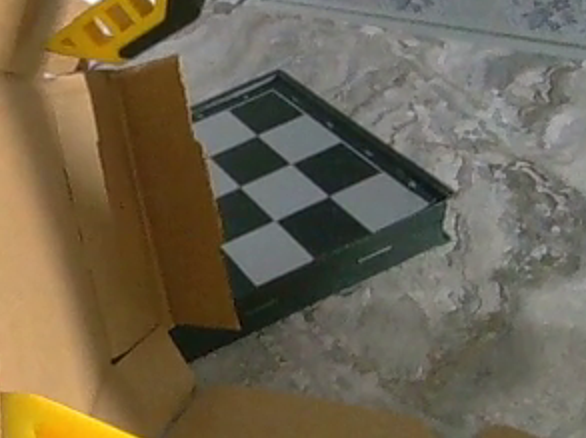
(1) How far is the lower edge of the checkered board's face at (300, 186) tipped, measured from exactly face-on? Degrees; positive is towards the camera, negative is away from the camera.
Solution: 48
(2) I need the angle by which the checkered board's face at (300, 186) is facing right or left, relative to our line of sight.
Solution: left by 2 degrees
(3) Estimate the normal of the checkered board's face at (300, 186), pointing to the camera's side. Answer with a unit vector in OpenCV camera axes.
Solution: (-0.02, -0.71, -0.70)
